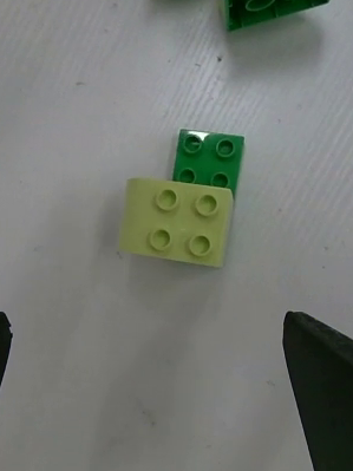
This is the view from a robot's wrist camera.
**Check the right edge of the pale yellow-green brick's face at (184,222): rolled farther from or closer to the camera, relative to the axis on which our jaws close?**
Closer.

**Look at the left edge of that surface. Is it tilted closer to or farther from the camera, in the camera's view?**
Farther.

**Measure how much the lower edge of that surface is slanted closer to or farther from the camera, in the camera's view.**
Closer by 3 degrees.

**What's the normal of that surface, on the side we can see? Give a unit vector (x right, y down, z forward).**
(-0.20, -0.02, -0.98)

